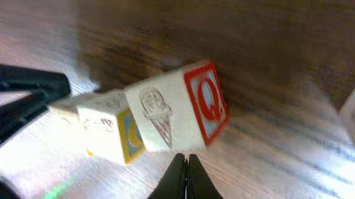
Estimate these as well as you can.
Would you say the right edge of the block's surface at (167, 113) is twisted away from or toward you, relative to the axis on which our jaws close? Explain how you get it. Normal (right, down, forward): (-0.43, 0.29, -0.86)
Line between the fingertips: (1.00, 0.01, -0.05)
Result: Toward.
